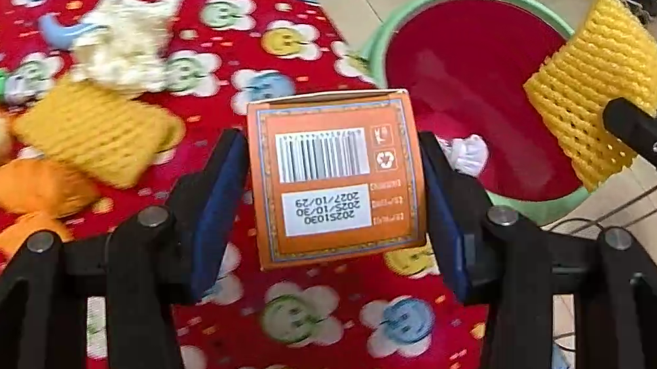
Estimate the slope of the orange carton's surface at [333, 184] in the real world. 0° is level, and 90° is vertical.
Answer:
21°
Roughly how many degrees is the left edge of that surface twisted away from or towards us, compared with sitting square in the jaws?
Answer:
5° towards
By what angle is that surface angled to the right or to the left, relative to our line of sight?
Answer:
6° right
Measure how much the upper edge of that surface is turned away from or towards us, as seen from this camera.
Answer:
2° away
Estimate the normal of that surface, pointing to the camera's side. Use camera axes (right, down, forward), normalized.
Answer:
[0.08, -0.03, -1.00]
